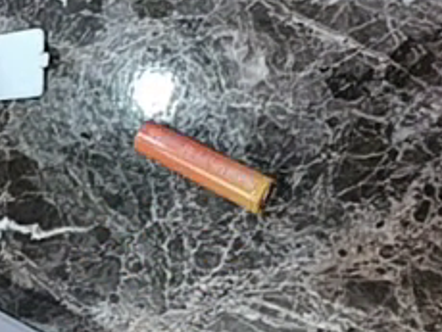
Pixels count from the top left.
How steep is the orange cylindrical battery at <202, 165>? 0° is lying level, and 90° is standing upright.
3 degrees
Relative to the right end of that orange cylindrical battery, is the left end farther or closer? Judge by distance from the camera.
farther
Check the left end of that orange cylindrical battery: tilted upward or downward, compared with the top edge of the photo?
up
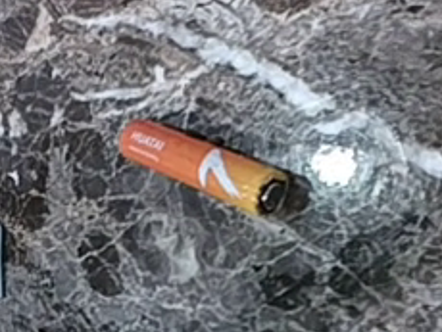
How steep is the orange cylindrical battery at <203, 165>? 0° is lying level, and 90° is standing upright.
0 degrees
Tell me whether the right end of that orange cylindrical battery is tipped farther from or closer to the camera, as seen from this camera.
closer
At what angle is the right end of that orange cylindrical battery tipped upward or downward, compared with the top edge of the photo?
23 degrees down
